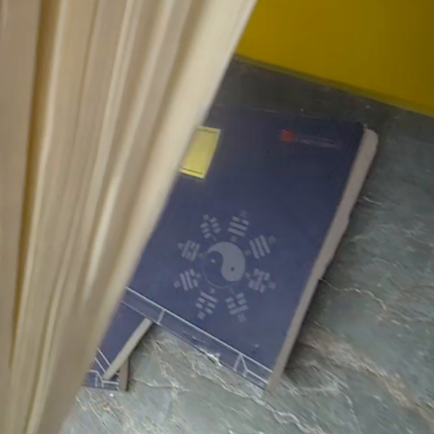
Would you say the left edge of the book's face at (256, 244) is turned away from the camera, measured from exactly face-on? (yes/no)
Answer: yes
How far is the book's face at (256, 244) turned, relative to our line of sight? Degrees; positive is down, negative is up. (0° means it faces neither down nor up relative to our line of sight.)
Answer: -15
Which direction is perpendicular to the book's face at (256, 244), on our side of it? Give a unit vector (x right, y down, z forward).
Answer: x=-0.50, y=-0.26, z=-0.82
